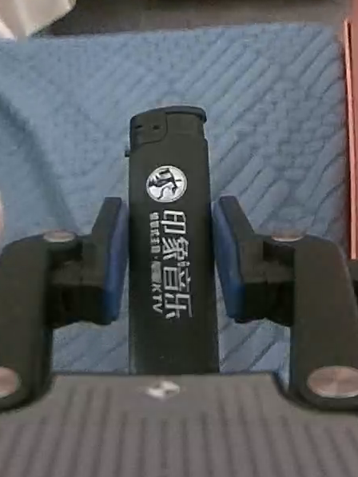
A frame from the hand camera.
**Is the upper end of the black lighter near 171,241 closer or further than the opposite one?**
further

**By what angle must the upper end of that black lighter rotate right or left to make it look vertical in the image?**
turn it right by 2°

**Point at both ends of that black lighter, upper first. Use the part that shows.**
167,106 and 175,375

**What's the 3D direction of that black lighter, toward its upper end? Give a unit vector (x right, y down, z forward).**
(-0.03, -0.88, 0.48)

